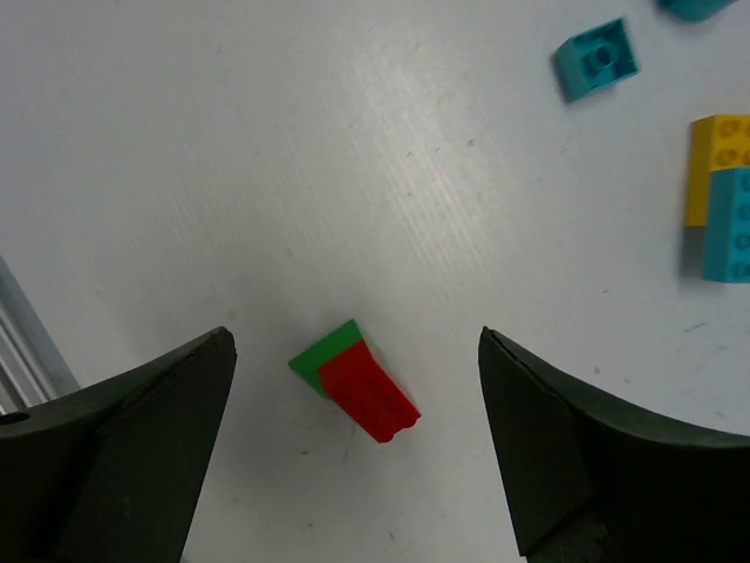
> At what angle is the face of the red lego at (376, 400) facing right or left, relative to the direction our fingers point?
18° right.
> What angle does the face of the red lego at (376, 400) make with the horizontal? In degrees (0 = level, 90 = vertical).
23°.
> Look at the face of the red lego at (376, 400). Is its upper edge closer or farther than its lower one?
Closer.
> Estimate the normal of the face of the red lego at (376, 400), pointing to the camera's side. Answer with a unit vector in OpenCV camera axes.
(0.28, 0.40, -0.87)
